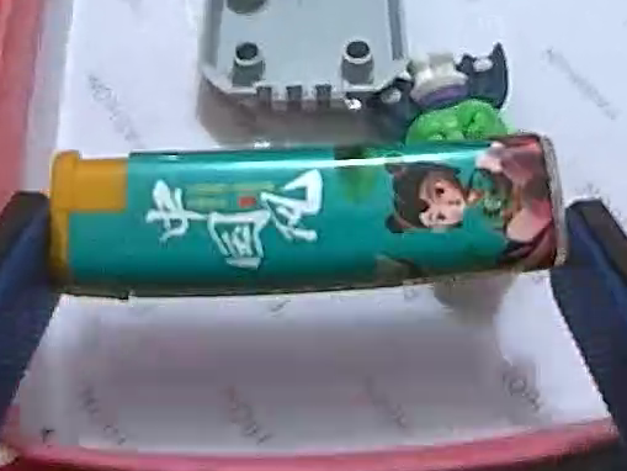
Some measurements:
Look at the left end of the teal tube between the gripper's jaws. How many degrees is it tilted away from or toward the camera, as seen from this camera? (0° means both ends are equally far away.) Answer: 1° toward
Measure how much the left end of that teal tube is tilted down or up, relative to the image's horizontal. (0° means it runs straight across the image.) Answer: 3° down
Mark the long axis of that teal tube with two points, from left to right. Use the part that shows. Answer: (50, 228) and (559, 199)
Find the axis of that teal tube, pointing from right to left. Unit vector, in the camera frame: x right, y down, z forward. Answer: [-1.00, 0.06, -0.03]
